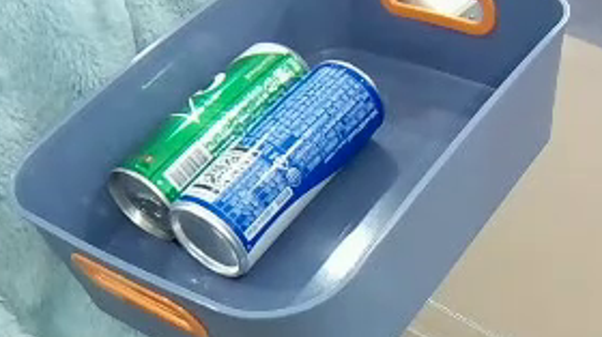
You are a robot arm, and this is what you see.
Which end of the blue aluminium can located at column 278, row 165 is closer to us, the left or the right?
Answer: Left.
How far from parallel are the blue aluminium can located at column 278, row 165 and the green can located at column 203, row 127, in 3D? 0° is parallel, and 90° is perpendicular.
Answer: 2 degrees.
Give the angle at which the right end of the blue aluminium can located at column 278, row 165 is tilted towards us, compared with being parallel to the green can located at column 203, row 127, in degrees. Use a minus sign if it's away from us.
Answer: 0
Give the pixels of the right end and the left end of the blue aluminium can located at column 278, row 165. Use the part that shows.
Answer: column 370, row 79 and column 190, row 254
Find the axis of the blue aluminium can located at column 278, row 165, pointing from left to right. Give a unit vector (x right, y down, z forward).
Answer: (0.59, -0.61, 0.53)
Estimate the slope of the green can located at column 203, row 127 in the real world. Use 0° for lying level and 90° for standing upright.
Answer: 1 degree.
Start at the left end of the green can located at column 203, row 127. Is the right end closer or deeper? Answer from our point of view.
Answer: Deeper.
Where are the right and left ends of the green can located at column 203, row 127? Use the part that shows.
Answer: column 289, row 46 and column 121, row 211
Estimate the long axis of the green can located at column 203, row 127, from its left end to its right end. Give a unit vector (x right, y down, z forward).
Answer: (0.56, -0.63, 0.53)
